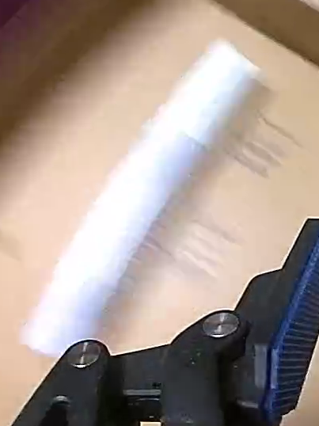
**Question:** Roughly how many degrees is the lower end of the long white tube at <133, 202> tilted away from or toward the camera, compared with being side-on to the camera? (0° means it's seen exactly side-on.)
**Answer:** toward by 4 deg

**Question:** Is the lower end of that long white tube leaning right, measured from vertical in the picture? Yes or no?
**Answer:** no

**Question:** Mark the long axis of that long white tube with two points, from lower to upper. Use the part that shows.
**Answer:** <43, 357> and <241, 54>

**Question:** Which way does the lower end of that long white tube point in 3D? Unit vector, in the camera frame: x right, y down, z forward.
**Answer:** x=-0.57, y=0.82, z=-0.07

